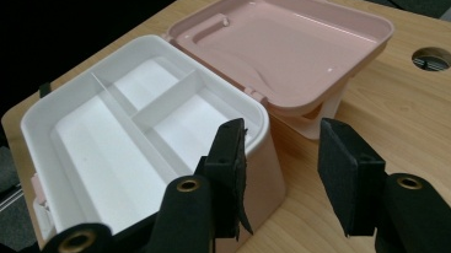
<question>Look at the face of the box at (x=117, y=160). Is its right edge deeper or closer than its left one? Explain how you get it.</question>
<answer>Normal (right, down, forward): (-0.33, -0.56, -0.76)
Result: Closer.</answer>
